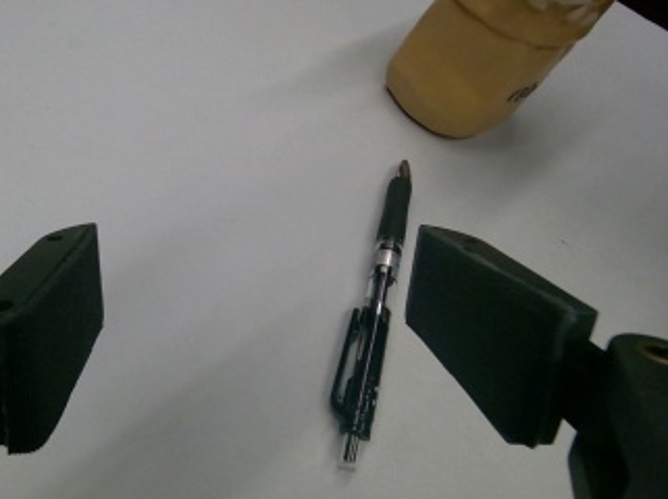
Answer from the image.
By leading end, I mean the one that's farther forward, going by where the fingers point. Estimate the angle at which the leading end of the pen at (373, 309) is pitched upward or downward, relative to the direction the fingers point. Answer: 39° upward
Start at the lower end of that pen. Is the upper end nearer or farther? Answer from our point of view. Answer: Farther
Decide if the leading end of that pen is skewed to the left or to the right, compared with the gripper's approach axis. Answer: To the right
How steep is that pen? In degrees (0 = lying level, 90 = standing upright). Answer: 2°
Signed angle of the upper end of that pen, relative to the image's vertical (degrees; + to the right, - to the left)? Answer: 13
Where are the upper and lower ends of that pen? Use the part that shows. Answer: (407, 161) and (338, 461)
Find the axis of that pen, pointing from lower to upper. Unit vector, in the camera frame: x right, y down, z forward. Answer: [0.23, -0.79, 0.57]
